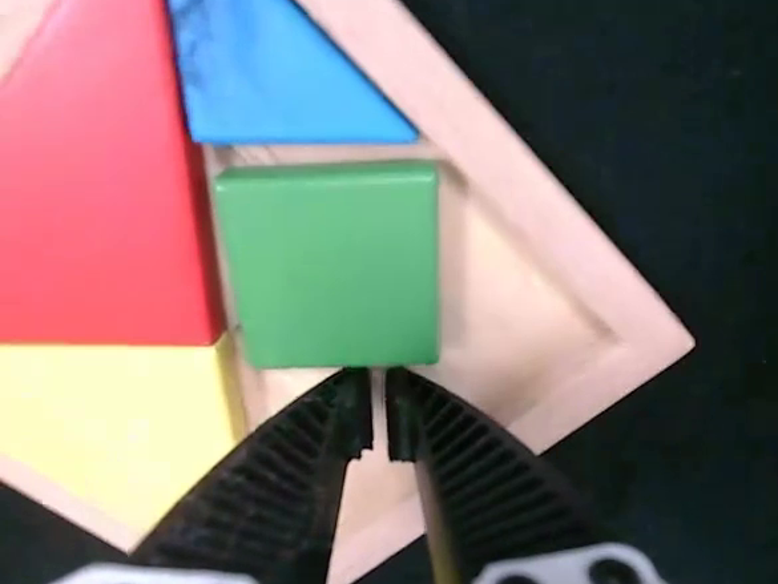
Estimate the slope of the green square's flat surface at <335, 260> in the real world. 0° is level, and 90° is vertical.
3 degrees

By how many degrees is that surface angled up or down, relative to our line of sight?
Down by 26 degrees

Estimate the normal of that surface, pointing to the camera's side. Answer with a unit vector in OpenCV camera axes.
x=-0.05, y=0.48, z=-0.88

